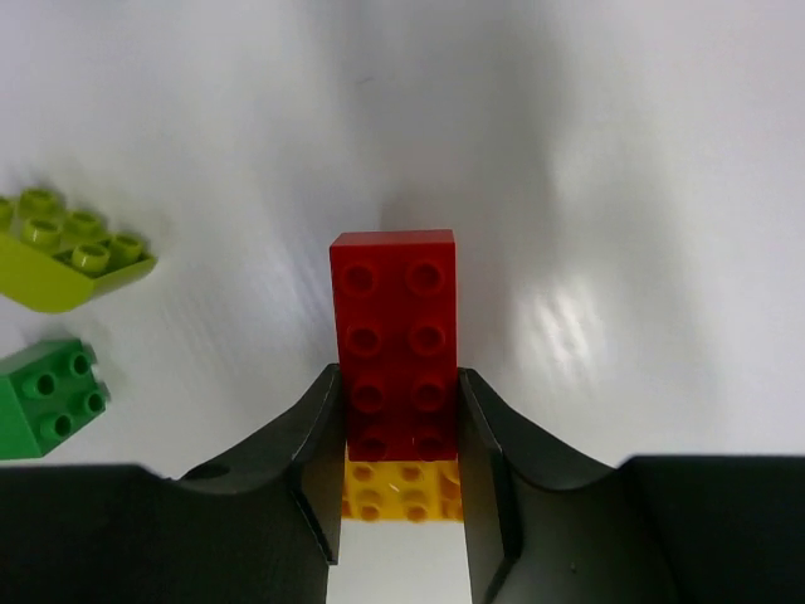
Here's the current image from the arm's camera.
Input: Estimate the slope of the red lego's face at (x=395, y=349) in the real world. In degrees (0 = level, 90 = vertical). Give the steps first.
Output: Normal (right, down, forward): (-0.07, 0.26, -0.96)
Up: (-0.14, 0.31, -0.94)
Result: 5 deg
